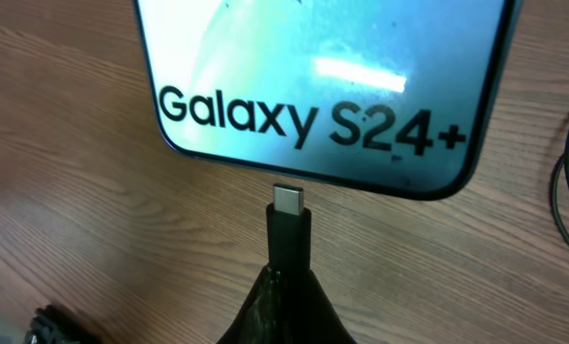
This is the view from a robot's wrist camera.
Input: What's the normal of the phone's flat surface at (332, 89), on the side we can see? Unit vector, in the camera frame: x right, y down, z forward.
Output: [-0.41, 0.36, -0.84]
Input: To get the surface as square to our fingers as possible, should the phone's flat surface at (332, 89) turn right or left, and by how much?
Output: Turn it right by 22°
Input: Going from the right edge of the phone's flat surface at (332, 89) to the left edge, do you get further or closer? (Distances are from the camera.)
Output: Further
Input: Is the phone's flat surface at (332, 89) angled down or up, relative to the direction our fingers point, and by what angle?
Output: Up by 1°
